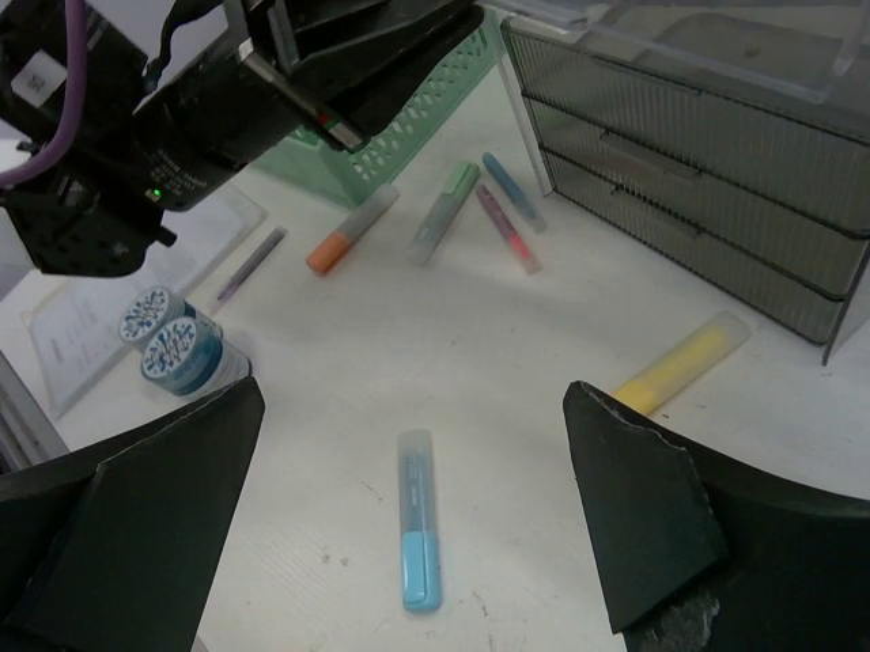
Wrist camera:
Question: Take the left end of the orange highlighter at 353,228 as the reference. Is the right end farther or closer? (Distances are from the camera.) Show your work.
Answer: Ends: right 394,187; left 312,269
Axis, left to right (right, down, forward): (0.64, -0.72, 0.27)
Result: farther

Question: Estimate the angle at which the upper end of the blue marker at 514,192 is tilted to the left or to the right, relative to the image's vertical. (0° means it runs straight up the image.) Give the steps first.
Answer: Ends: upper 484,154; lower 543,230
Result: left by 38°

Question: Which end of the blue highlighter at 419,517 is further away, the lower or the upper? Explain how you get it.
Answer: Ends: upper 414,431; lower 423,612
Axis, lower to upper (right, down, forward): (-0.07, -0.76, 0.64)
Result: upper

